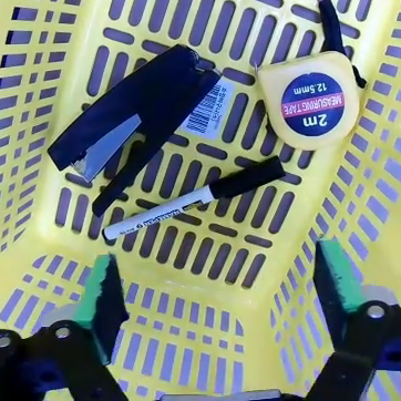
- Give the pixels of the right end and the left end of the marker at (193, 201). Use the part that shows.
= (281, 165) and (103, 235)
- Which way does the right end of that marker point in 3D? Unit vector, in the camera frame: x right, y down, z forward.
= x=0.91, y=-0.36, z=-0.22
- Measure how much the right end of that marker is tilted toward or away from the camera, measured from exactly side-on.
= 15 degrees toward.
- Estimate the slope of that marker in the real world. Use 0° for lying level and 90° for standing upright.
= 1 degree.
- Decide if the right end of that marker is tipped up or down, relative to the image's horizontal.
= Up.
